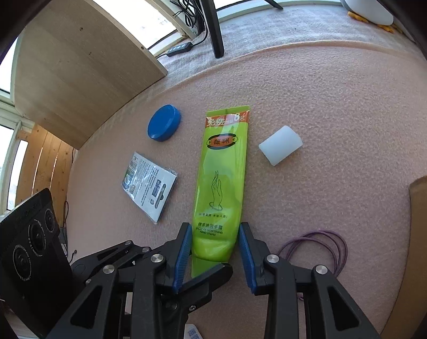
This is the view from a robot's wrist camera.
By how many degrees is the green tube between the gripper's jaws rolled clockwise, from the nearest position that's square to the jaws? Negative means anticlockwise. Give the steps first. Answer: Ends: upper [226, 102]; lower [207, 280]
Axis, lower to upper (right, down, forward): x=0.11, y=-0.94, z=0.33
Fingers: x=0.00, y=-0.17, z=0.99
Result: 7
